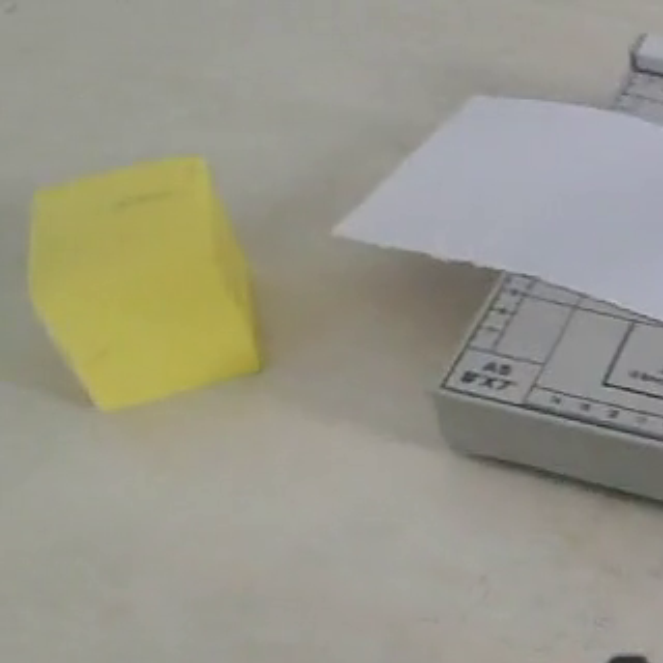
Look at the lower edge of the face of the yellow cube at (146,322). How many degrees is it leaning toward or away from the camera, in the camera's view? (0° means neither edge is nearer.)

42 degrees away.

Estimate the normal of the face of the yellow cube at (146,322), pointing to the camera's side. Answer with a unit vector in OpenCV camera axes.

x=0.21, y=0.68, z=-0.71

